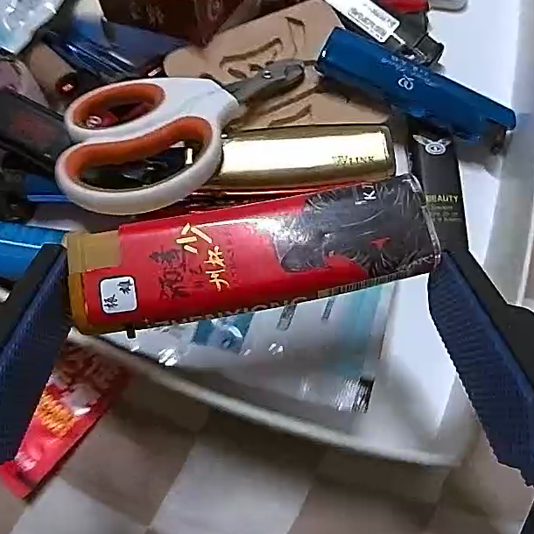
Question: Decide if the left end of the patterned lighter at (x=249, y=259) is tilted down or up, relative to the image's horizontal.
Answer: Down

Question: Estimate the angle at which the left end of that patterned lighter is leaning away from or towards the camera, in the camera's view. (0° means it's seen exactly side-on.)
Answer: Towards by 4°

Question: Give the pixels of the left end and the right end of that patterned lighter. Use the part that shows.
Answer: (x=64, y=290) and (x=432, y=215)

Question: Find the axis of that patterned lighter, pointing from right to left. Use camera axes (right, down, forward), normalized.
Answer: (-0.97, 0.21, -0.08)

